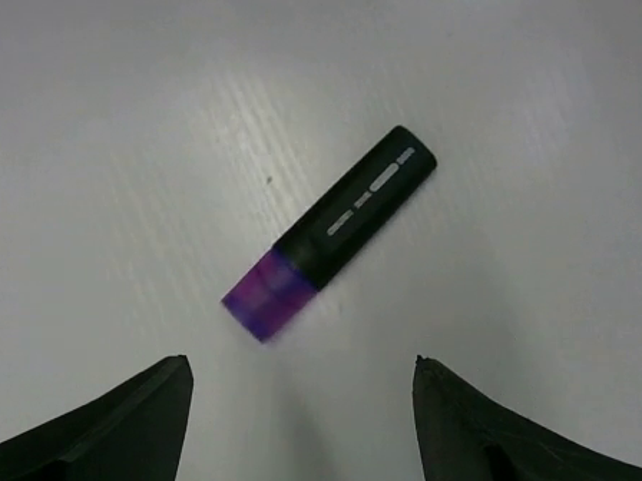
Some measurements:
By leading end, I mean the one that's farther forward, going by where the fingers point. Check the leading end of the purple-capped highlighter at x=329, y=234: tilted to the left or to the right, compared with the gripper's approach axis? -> to the right
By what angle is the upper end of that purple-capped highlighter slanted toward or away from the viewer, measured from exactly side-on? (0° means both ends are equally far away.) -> away from the viewer by 3 degrees
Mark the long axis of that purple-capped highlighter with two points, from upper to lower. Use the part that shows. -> x=417, y=139 and x=244, y=326
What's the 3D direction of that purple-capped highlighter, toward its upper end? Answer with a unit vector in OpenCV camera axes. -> (0.68, -0.73, 0.03)
